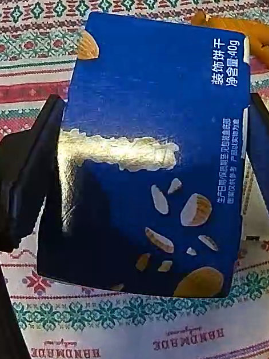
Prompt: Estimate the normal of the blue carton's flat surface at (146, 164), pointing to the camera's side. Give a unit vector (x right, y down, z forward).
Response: (0.00, -0.02, -1.00)

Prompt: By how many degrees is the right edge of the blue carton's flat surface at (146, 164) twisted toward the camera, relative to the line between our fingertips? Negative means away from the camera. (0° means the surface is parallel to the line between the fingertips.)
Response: -2

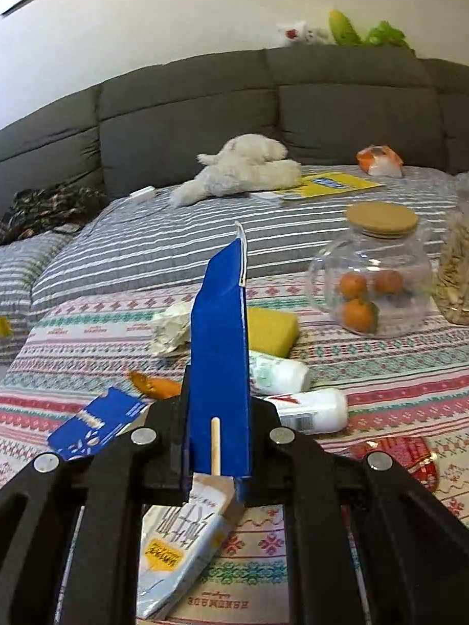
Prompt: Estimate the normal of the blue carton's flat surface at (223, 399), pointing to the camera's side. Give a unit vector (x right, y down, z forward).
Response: (-0.44, -0.38, -0.82)

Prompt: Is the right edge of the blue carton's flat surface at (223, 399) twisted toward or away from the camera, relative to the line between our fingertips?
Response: Toward

